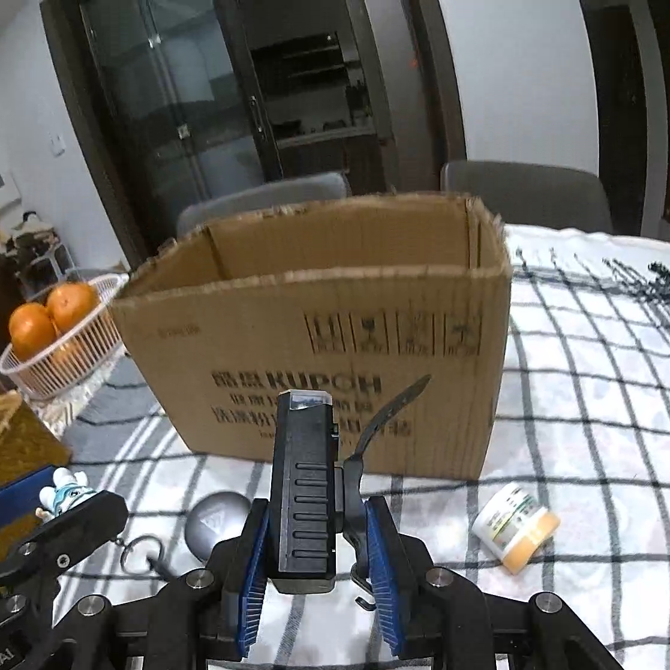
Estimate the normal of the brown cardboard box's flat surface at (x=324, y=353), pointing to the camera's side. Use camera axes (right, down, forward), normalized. (-0.23, 0.58, -0.78)
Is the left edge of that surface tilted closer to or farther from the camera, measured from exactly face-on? farther from the camera
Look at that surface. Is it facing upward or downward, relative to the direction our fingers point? downward
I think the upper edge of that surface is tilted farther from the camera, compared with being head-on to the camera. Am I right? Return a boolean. false
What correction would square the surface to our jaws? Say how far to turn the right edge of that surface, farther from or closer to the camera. turn it 15° farther from the camera
